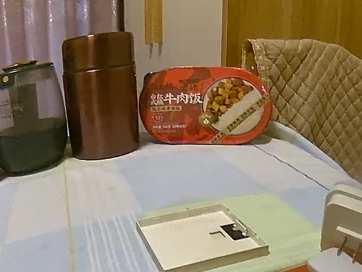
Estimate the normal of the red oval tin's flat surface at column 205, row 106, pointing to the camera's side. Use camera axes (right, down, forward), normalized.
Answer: [-0.09, -0.03, -1.00]
